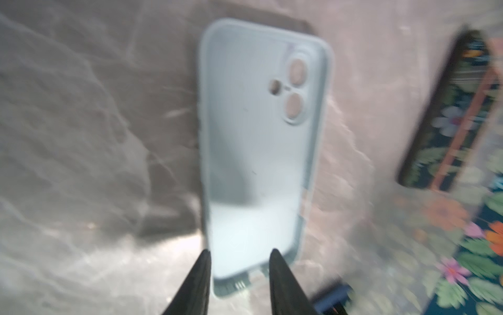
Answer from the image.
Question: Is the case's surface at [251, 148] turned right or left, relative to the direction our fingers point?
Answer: right

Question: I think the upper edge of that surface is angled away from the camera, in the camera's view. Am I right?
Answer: no

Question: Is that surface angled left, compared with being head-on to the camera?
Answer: no

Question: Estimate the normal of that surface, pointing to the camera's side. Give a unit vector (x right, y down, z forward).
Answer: (0.48, 0.29, -0.83)

